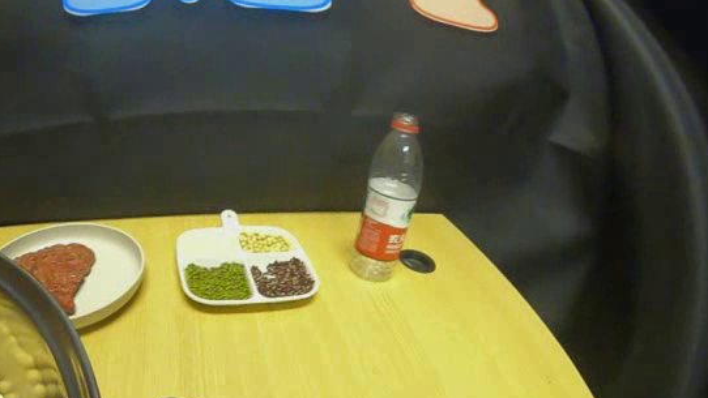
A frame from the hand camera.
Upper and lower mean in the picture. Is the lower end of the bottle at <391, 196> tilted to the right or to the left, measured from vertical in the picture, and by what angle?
left by 12°
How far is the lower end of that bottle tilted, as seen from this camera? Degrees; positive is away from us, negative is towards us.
10
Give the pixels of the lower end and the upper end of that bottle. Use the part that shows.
<369, 279> and <404, 113>
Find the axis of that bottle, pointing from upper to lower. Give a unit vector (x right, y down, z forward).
x=-0.20, y=0.96, z=0.19
